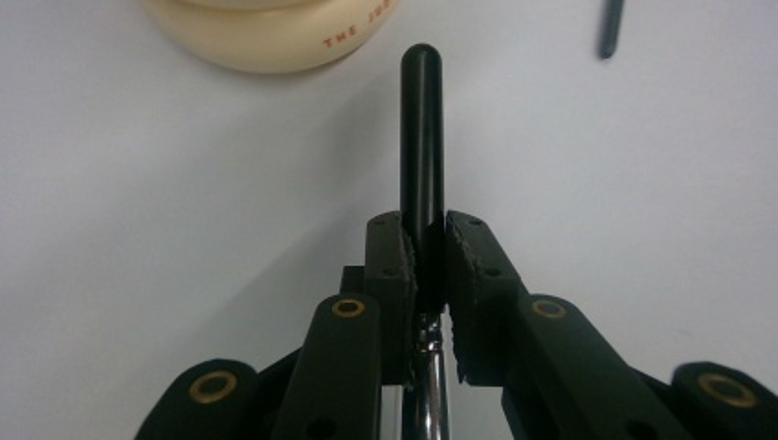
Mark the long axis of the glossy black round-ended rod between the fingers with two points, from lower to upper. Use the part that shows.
(427, 310) and (418, 44)
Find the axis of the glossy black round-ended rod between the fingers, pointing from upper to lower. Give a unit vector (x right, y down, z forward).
(0.03, 1.00, -0.09)
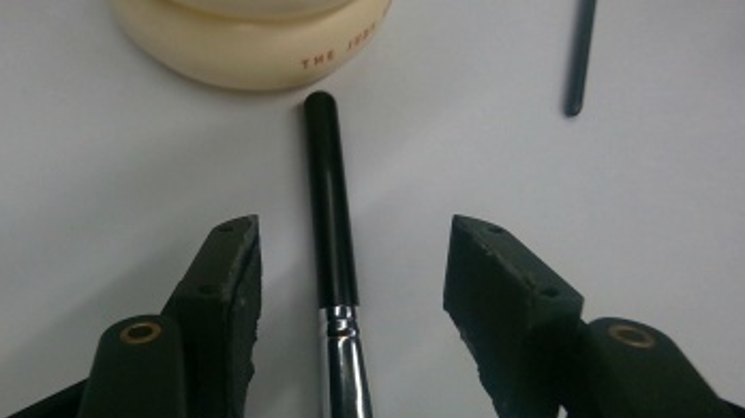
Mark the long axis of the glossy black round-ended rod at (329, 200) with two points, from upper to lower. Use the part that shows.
(320, 92) and (338, 306)
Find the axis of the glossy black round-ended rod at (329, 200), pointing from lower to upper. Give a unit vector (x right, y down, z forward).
(-0.11, -0.94, 0.32)
